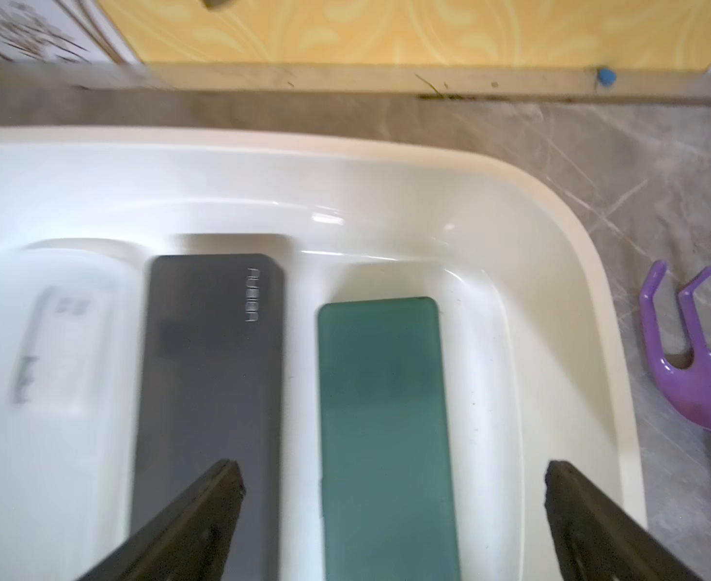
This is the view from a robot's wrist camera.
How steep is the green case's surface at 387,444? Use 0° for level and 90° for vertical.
4°

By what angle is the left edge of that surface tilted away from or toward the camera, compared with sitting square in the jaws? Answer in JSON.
{"direction": "toward", "degrees": 3}

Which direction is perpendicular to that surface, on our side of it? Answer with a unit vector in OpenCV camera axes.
[-0.03, -0.16, -0.99]

